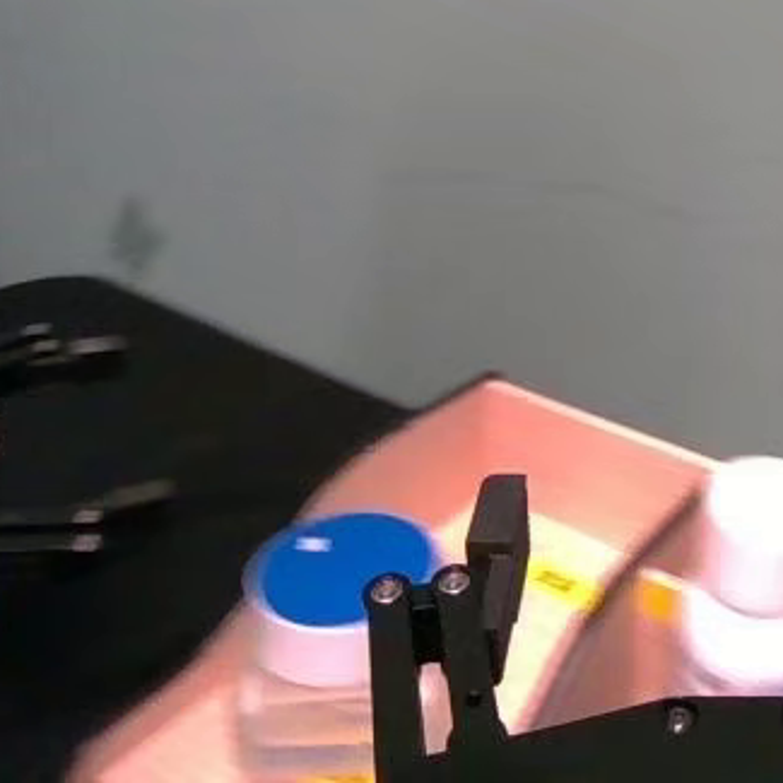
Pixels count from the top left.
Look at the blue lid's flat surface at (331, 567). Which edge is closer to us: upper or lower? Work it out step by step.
Normal (right, down, forward): x=-0.11, y=-0.78, z=-0.61
Result: Lower
